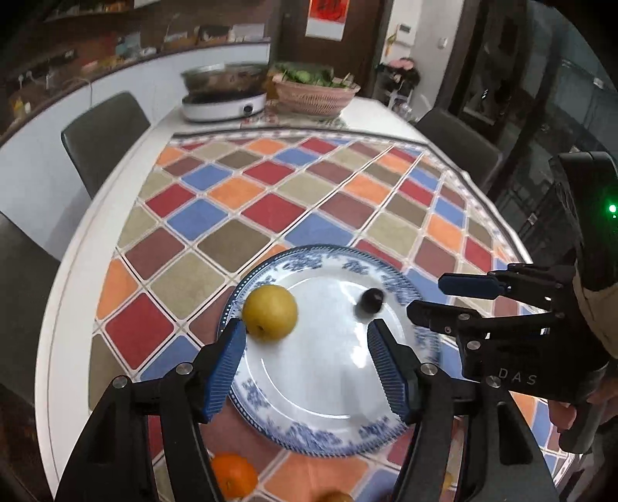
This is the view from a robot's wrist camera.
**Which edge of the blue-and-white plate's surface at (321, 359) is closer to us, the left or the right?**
left

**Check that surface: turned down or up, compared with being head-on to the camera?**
up

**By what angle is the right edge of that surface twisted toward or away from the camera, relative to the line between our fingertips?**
away by 7 degrees

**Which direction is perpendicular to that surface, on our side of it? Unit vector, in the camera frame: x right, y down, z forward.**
(0.15, -0.63, -0.76)

